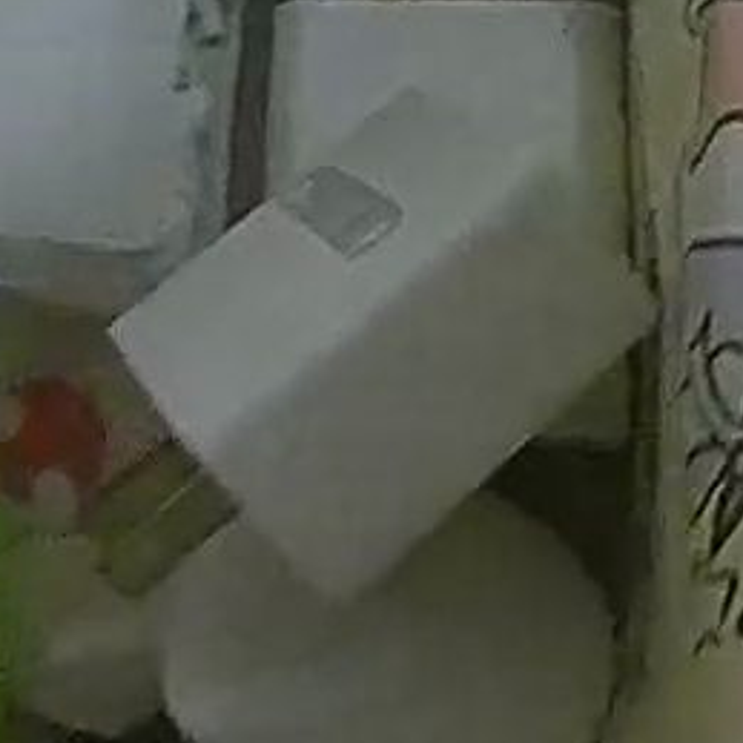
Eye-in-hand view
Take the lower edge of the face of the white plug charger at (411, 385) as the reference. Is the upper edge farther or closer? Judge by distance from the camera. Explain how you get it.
Normal (right, down, forward): (0.33, 0.27, -0.91)
Result: Closer

